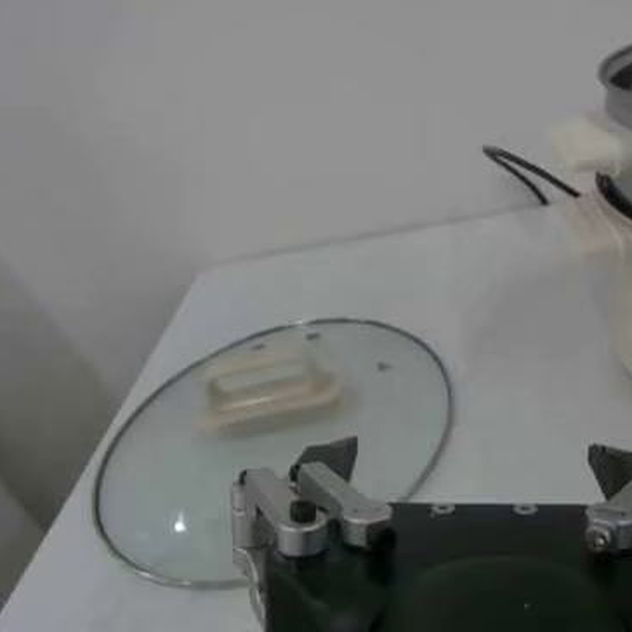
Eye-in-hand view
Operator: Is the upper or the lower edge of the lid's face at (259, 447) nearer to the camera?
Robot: the lower edge
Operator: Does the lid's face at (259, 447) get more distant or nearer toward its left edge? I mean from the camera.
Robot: more distant
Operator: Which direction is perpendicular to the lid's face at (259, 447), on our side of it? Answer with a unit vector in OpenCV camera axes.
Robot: x=-0.27, y=-0.82, z=-0.51
